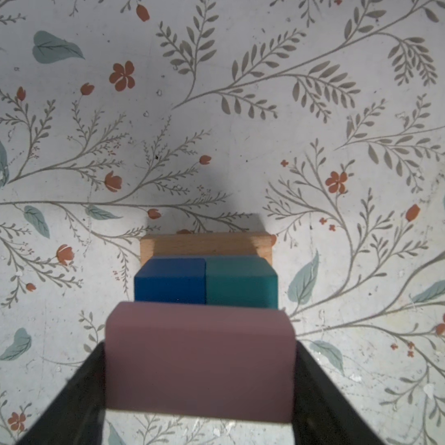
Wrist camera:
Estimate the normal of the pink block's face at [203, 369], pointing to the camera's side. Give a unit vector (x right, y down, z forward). [0.04, 0.06, -1.00]
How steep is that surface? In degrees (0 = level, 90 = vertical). 3°
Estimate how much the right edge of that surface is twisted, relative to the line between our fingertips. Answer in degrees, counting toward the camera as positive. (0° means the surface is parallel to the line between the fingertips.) 3
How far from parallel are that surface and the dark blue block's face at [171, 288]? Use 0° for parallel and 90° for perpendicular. 2°
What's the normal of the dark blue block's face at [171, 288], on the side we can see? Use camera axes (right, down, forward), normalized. [0.03, 0.10, -0.99]
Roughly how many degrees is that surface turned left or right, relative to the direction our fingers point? 4° left
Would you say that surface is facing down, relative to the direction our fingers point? no
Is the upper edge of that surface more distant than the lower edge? no
